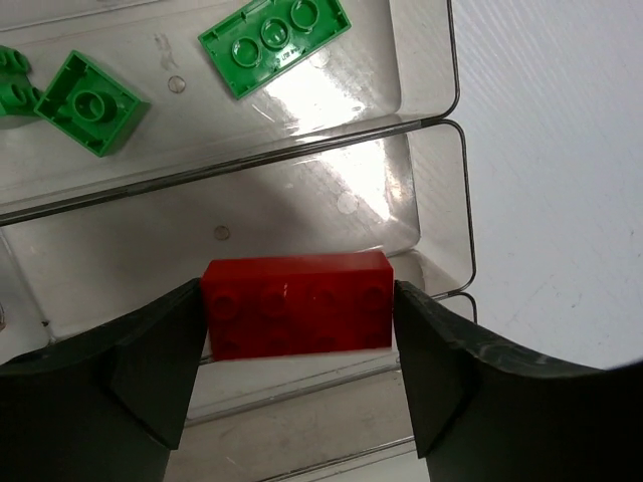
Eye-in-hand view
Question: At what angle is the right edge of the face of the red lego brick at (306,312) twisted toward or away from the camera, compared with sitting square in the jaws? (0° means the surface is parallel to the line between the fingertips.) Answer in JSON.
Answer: {"direction": "away", "degrees": 2}

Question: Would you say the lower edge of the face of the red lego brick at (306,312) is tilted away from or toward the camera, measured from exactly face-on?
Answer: away

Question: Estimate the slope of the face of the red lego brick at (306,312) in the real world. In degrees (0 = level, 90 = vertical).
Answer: 8 deg

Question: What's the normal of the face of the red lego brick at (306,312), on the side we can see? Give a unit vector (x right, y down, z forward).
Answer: [0.04, 0.23, -0.97]

